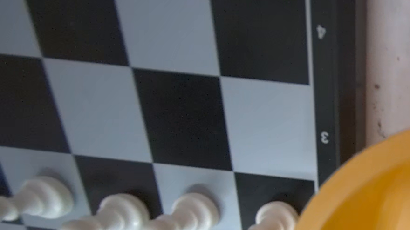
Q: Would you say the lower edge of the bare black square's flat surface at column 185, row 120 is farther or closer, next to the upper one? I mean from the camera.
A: farther
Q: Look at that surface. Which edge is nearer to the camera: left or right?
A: the right edge
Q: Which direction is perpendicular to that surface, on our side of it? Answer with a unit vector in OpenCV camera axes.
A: [-0.61, 0.12, -0.78]
